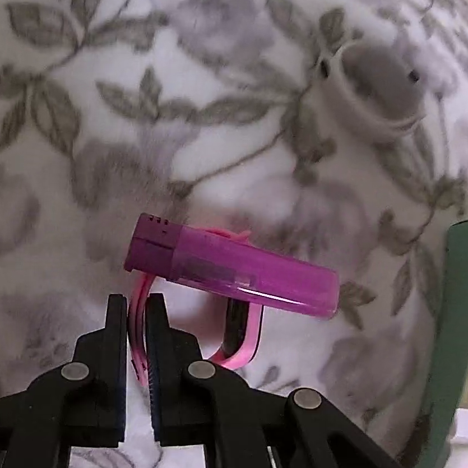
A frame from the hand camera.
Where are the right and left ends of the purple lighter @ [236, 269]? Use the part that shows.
[339, 299] and [131, 238]

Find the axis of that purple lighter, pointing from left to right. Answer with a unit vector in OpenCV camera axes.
(0.92, 0.29, 0.28)

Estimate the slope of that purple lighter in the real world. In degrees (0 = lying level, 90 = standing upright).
3°

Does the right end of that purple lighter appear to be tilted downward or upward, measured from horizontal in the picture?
downward

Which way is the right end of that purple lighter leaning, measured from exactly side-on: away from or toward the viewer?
away from the viewer

